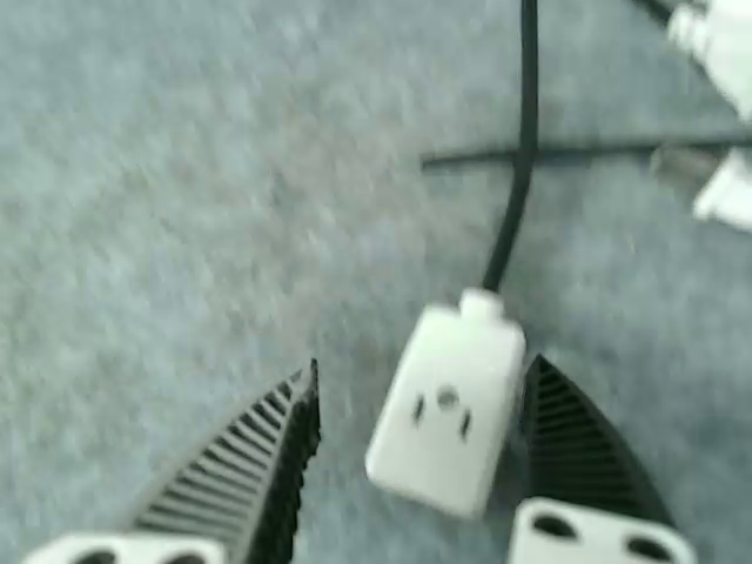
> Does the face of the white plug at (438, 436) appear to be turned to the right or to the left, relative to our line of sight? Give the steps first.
Normal (right, down, forward): x=-0.26, y=-0.29, z=-0.92
Result: left
